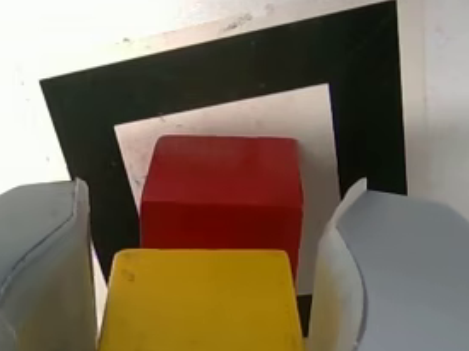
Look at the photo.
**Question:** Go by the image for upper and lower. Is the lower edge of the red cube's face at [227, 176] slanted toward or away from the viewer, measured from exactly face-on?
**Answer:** Toward

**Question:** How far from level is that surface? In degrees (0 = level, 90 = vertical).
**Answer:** 89°

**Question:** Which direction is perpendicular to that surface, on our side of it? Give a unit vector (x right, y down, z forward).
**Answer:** (0.04, -0.89, -0.46)

